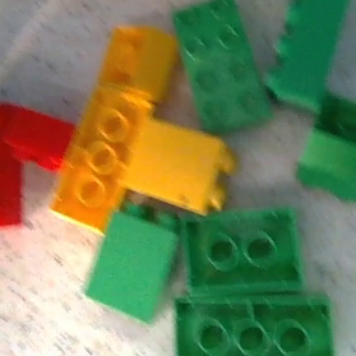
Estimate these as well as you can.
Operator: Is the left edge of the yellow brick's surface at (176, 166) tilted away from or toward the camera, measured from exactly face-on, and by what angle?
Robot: away from the camera by 12°
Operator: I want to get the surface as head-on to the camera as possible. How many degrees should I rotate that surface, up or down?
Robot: turn it down by 5°
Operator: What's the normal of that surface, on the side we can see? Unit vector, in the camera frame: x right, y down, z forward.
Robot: x=-0.21, y=-0.07, z=-0.98
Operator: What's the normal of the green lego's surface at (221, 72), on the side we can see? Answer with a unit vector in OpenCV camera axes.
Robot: x=-0.20, y=-0.03, z=-0.98
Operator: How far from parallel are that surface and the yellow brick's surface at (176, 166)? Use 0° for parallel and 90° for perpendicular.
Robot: 2°
